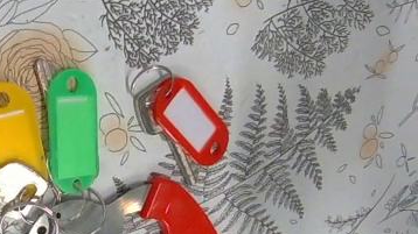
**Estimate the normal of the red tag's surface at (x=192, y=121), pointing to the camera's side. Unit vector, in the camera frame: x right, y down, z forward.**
[0.67, 0.15, -0.73]

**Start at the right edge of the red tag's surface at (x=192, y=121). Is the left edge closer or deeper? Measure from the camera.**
Closer.

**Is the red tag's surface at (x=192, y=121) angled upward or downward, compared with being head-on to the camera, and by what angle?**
11 degrees downward.

